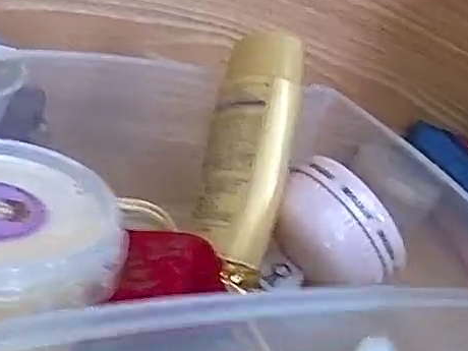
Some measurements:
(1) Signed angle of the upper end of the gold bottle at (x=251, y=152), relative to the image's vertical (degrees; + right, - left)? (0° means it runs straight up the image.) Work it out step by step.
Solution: Ends: upper (x=275, y=31); lower (x=224, y=274)
Result: 12
